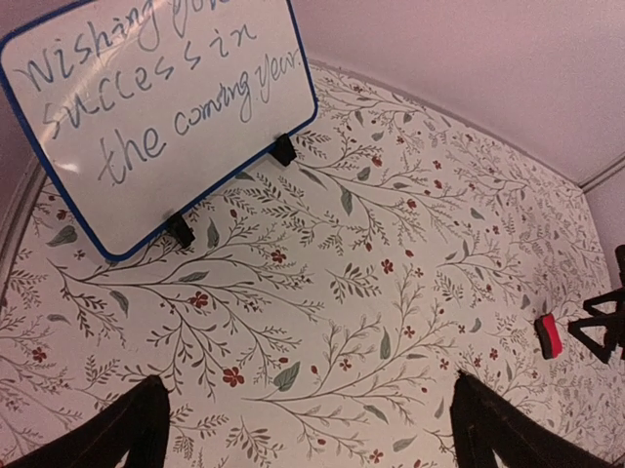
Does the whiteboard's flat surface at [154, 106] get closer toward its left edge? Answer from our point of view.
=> Yep.
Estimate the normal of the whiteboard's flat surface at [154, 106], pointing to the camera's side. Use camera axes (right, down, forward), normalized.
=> (0.75, 0.26, -0.60)
